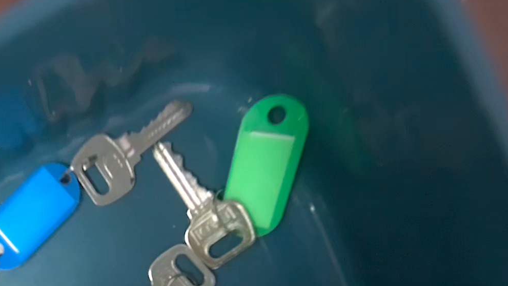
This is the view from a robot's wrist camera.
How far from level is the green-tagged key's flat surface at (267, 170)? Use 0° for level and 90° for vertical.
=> 22°
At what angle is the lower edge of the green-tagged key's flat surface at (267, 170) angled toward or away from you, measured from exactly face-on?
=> 6° away from me
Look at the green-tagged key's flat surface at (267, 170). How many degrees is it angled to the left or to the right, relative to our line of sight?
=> 15° to the right
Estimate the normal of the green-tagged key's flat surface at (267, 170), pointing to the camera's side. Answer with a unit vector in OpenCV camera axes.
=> x=0.22, y=0.03, z=-0.97
